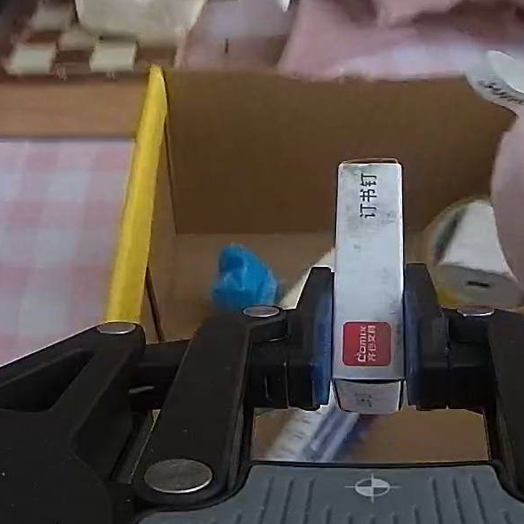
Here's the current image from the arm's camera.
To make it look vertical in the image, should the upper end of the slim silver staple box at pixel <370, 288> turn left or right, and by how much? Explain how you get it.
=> Ends: upper <373, 161>; lower <368, 415>
Result: Turn it 1° left
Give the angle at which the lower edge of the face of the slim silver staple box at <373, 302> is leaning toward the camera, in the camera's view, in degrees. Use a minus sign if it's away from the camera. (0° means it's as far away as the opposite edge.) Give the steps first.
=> Normal (right, down, forward): x=-0.20, y=-0.58, z=-0.79
Result: 32
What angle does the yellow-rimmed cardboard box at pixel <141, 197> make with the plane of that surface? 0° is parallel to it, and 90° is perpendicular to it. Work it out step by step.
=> Ends: upper <162, 68>; lower <125, 326>
Axis, lower to upper (right, down, forward): x=-0.04, y=-0.76, z=0.64
Other normal: x=-0.20, y=-0.58, z=-0.79
Result: 4°
